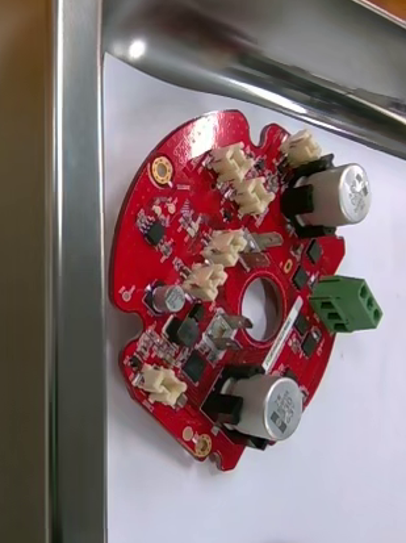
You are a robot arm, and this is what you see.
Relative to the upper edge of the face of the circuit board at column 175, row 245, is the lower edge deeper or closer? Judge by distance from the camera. closer
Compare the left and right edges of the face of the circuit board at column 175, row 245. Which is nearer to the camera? the left edge
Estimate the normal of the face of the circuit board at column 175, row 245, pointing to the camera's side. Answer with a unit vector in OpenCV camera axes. x=0.67, y=-0.14, z=-0.73
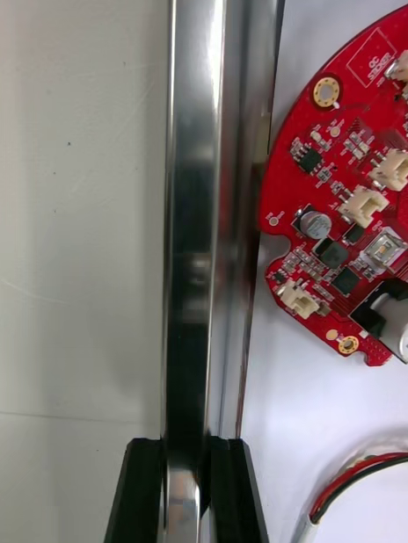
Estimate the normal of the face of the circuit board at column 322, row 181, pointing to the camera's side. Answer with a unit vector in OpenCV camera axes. x=0.11, y=0.33, z=-0.94
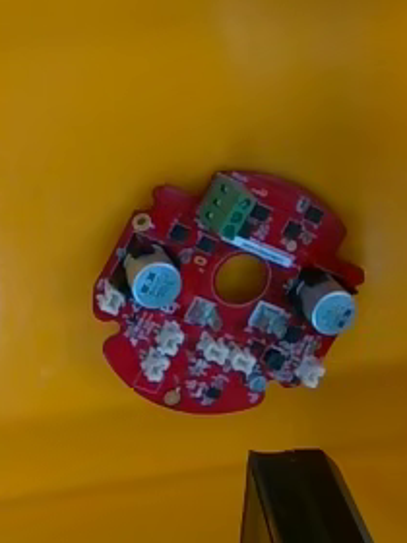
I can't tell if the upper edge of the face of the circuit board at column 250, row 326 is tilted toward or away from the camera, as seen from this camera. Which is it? toward the camera
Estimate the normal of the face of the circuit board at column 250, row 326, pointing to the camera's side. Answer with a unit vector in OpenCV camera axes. x=0.30, y=0.43, z=-0.85
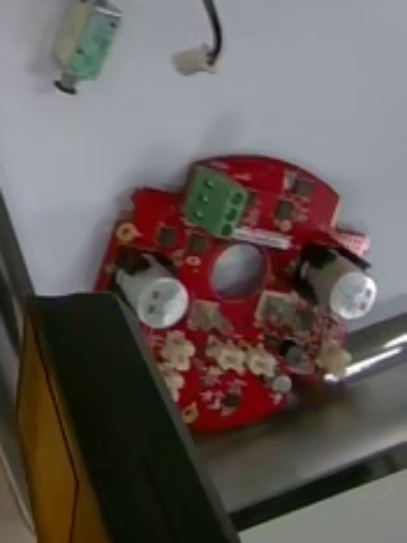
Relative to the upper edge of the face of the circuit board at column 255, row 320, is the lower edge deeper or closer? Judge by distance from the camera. deeper
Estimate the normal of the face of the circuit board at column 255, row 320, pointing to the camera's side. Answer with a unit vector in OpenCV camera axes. x=0.49, y=0.45, z=-0.74
